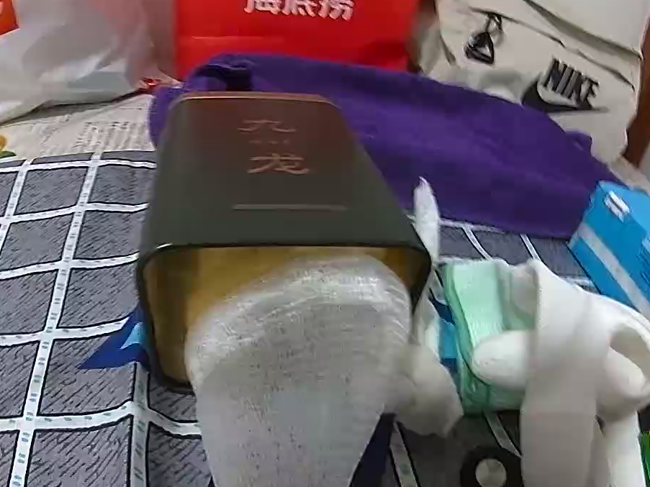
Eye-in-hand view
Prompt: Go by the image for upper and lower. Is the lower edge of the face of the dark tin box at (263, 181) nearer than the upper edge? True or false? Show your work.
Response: Normal (right, down, forward): (0.15, -0.79, -0.60)
Result: true

